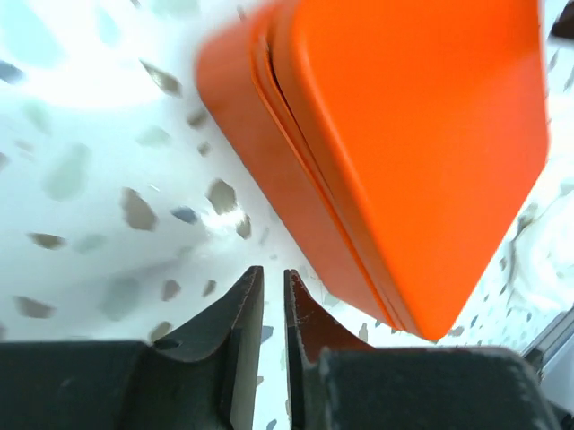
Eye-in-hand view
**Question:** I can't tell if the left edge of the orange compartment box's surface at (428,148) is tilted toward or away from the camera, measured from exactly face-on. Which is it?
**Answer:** toward

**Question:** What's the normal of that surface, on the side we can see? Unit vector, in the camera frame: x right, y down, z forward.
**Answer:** x=0.61, y=0.15, z=-0.78

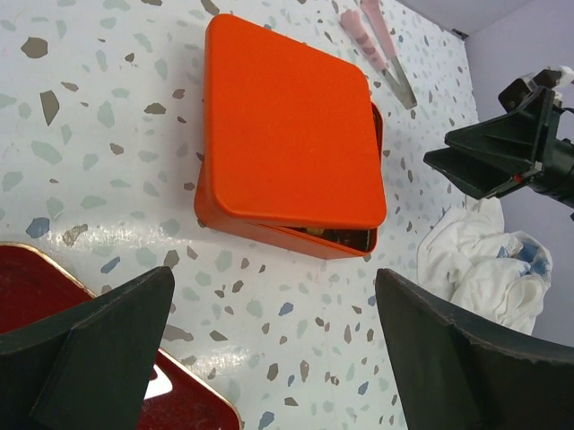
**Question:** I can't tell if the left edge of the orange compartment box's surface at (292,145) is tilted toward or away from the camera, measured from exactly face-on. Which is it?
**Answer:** toward

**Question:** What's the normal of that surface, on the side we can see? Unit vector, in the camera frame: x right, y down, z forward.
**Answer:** x=0.52, y=-0.23, z=-0.82

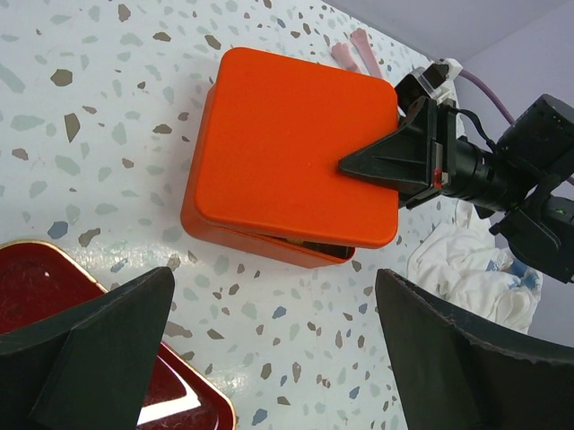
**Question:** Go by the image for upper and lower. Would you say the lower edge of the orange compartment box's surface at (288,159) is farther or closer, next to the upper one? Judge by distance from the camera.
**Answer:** closer

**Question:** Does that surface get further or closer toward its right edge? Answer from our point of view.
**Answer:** further

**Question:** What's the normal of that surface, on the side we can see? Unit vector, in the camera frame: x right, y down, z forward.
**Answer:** x=0.16, y=-0.28, z=-0.95

